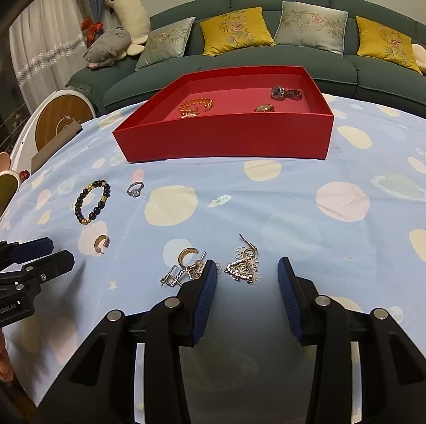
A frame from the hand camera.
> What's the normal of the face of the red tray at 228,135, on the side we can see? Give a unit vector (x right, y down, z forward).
[-0.22, 0.80, -0.56]
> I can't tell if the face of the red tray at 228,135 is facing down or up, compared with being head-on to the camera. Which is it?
down
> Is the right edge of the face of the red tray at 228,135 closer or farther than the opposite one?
closer
